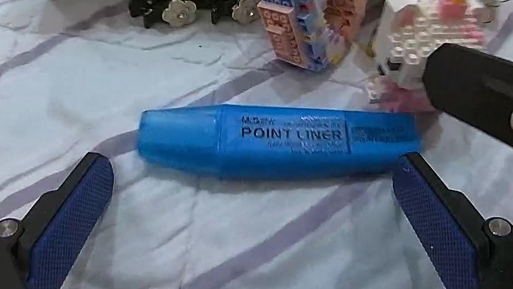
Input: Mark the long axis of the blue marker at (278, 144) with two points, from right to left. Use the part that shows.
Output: (419, 142) and (138, 135)
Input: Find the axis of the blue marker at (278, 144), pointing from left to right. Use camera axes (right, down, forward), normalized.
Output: [1.00, 0.04, 0.08]
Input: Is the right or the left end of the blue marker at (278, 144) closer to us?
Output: The left end
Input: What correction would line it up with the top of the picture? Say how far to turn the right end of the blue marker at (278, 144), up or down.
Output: Turn it 1° up
